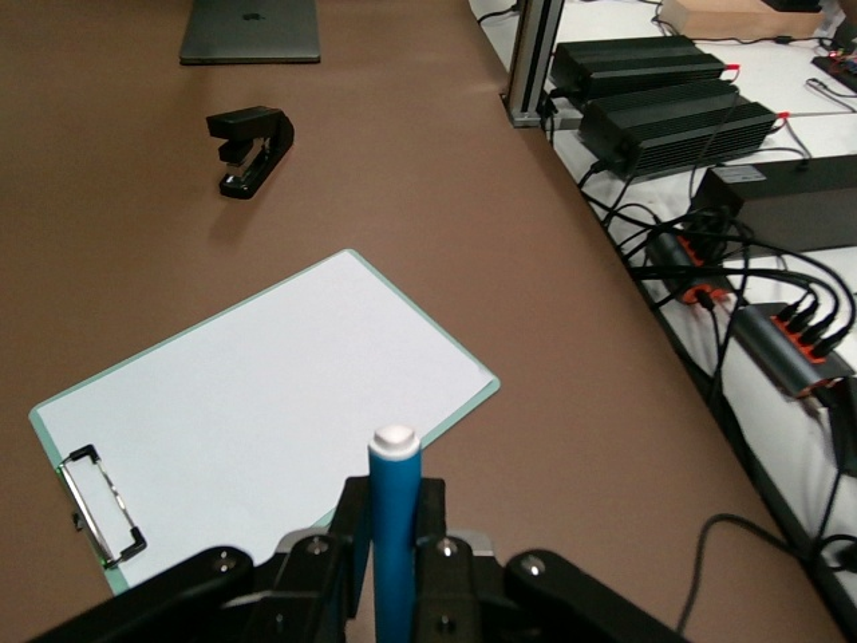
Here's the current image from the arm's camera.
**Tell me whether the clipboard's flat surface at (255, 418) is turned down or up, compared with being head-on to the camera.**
up

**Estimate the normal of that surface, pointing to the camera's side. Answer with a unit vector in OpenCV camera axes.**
[0.07, -0.65, -0.76]

